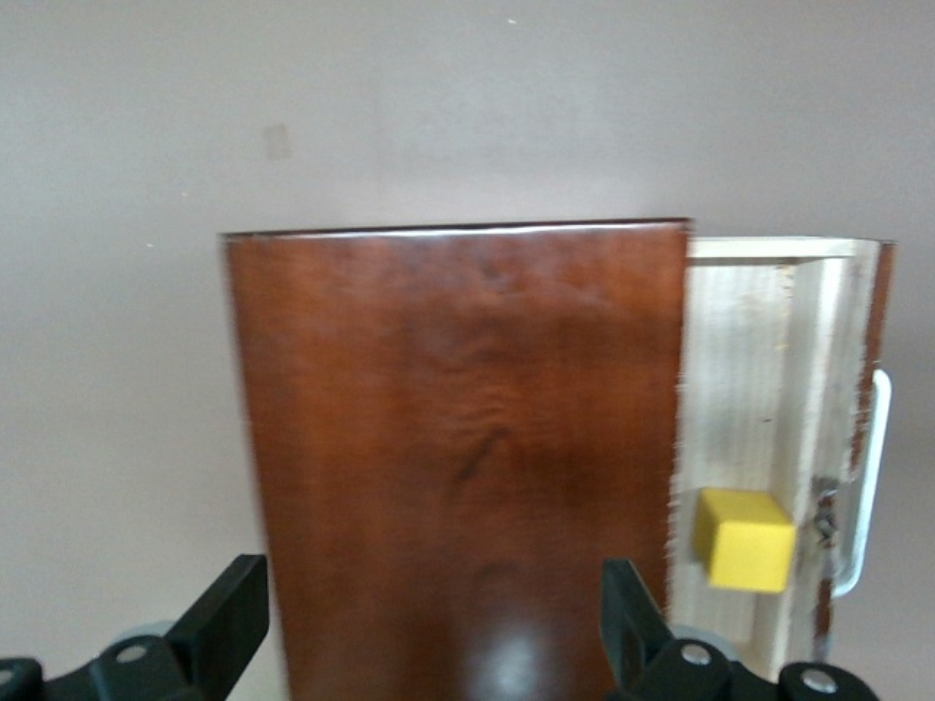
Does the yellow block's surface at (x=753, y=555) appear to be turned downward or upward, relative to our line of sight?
down
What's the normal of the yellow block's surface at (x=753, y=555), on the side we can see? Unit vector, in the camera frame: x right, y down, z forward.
(-0.15, 0.19, -0.97)
